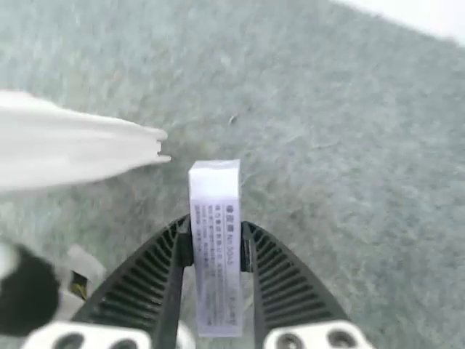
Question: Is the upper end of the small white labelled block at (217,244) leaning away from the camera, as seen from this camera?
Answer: no

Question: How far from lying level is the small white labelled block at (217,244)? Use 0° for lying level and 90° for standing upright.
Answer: 43°

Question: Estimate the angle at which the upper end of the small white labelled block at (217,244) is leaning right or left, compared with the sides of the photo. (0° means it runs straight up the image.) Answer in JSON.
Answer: {"direction": "left", "degrees": 2}

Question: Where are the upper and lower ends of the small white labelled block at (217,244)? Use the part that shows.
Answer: (214,160) and (221,338)

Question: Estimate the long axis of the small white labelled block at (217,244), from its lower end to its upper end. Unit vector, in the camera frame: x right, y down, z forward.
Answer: [-0.03, -0.97, -0.25]

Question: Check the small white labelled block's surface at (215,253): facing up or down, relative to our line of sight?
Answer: down

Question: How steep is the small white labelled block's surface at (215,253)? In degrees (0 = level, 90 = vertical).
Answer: 44°

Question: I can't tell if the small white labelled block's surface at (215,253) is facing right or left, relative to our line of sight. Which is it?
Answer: left

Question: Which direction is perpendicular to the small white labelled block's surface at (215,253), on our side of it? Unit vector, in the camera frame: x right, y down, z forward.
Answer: [-0.12, 0.25, -0.96]

